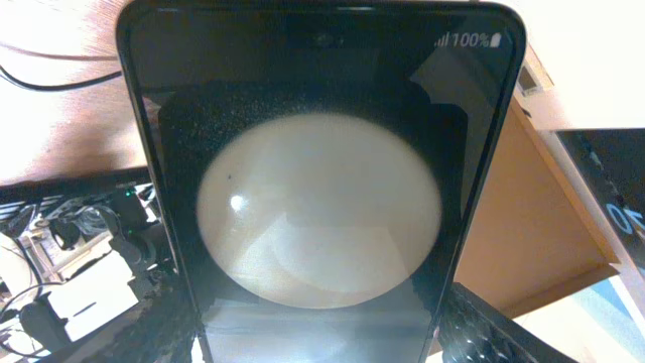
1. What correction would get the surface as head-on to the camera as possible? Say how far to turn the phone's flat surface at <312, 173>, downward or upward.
Turn it up by 25 degrees
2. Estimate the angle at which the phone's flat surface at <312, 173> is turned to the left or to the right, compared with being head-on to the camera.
Left by 1 degree
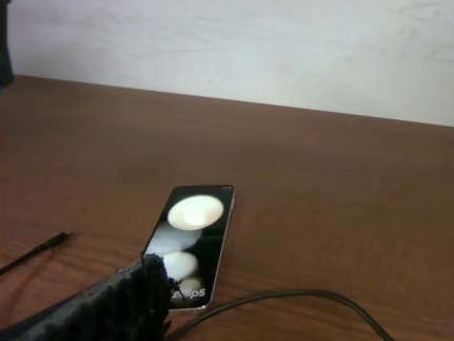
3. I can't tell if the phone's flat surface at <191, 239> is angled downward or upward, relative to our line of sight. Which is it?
Up
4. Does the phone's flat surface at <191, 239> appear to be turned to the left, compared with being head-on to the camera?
Yes
